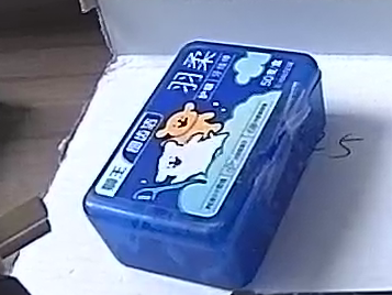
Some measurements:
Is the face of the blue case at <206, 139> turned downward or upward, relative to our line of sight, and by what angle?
45 deg up.
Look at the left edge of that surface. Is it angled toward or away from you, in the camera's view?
Away.
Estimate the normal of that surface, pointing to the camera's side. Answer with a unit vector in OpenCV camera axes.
x=-0.26, y=-0.68, z=-0.69
